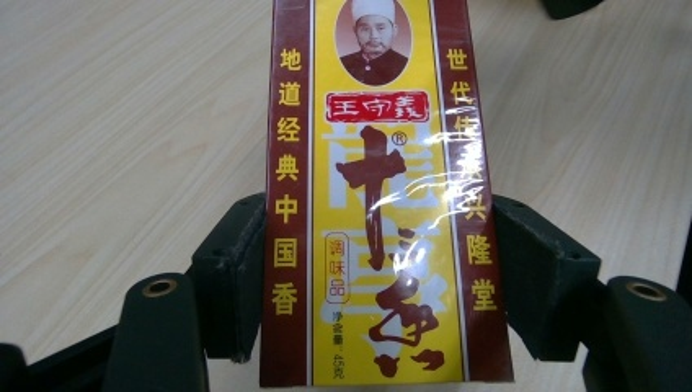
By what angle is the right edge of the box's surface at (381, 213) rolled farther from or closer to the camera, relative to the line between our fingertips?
0°
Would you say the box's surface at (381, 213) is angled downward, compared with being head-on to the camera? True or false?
False
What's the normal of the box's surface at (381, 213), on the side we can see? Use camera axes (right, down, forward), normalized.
x=0.00, y=-0.25, z=-0.97
